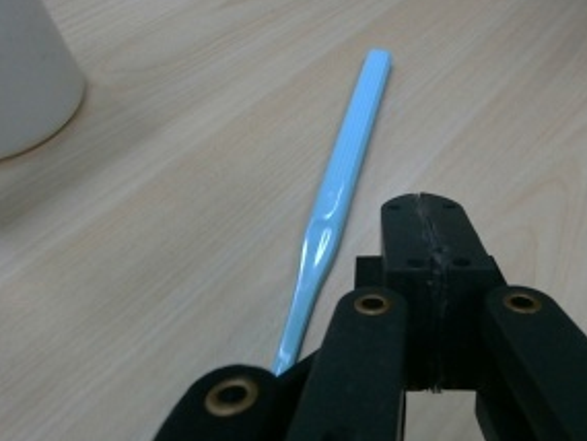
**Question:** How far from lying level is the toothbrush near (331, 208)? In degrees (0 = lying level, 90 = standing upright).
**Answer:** 2°.

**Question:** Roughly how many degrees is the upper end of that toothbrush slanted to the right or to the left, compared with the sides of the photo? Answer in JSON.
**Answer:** {"direction": "right", "degrees": 17}

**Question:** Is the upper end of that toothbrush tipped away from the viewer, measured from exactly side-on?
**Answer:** Yep.

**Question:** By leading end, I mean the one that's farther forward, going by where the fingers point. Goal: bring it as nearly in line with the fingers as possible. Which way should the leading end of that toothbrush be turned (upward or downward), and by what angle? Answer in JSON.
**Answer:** {"turn": "down", "degrees": 38}

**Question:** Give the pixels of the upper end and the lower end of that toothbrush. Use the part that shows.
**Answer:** (380, 48) and (280, 374)

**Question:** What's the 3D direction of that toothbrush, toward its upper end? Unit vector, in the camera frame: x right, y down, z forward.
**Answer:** [0.29, -0.83, 0.47]

